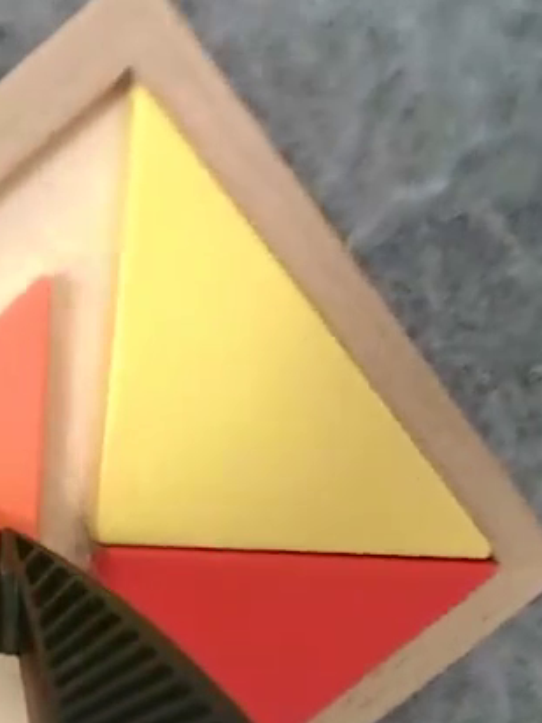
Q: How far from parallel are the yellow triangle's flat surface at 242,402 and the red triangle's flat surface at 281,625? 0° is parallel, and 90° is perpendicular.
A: 2°
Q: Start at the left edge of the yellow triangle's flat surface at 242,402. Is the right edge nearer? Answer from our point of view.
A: no
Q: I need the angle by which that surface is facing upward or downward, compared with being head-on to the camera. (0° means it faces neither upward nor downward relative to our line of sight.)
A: 10° down
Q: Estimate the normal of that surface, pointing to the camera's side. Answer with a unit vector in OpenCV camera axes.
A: [0.37, 0.12, -0.92]
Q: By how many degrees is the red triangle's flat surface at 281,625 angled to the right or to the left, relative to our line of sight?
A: 24° right
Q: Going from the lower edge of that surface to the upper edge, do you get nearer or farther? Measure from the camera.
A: nearer
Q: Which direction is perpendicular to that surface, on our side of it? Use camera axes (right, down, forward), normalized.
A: [0.37, 0.16, -0.91]
